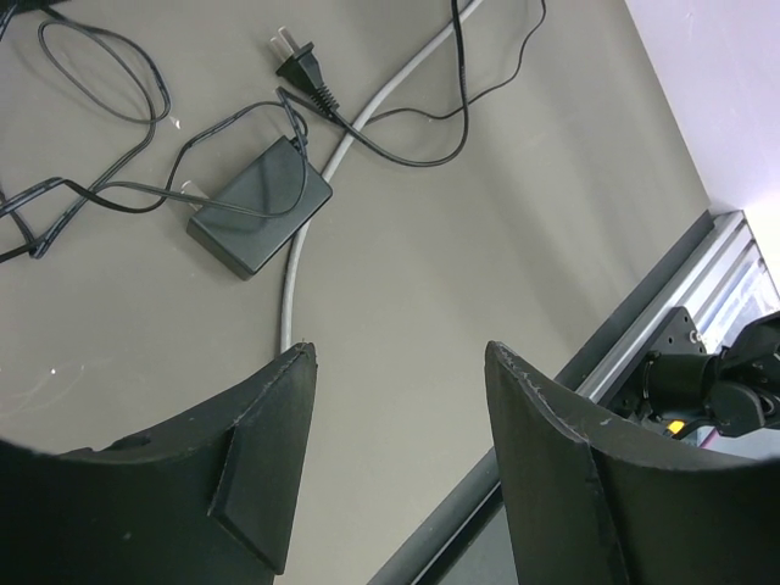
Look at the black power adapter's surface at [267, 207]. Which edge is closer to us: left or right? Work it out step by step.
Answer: Normal (right, down, forward): [0.46, -0.10, -0.88]
Result: Left.
